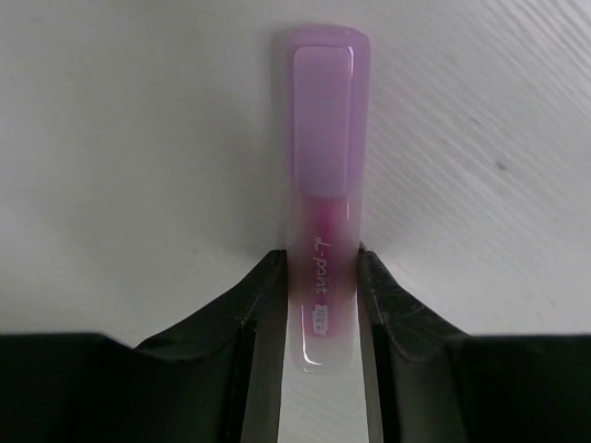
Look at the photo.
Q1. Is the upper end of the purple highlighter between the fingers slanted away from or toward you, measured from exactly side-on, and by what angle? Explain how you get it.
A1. Ends: upper (328, 26); lower (322, 372)
Axis, lower to upper (right, down, forward): (-0.01, -0.90, -0.43)
Result: toward by 27°

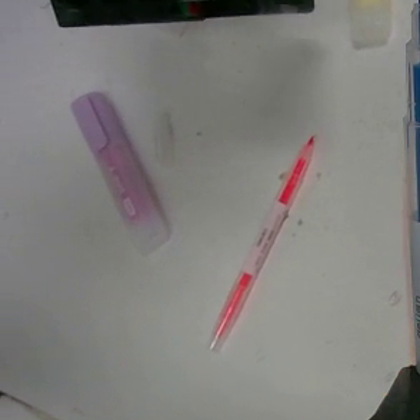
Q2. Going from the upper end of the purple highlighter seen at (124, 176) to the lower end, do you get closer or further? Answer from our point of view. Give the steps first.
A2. Ends: lower (158, 249); upper (86, 94)
Axis, upper to lower (right, down, forward): (0.35, 0.81, -0.47)
Result: closer

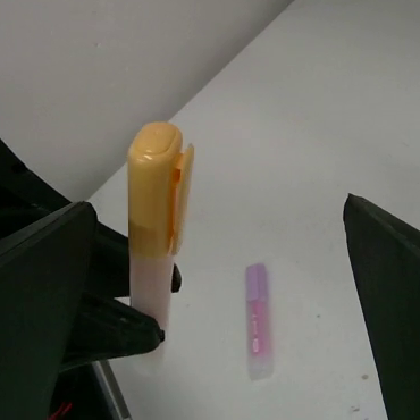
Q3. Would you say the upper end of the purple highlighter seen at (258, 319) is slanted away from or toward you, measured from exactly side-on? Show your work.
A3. Ends: upper (256, 263); lower (260, 379)
Axis, lower to upper (right, down, forward): (0.03, -0.81, 0.59)
Result: away

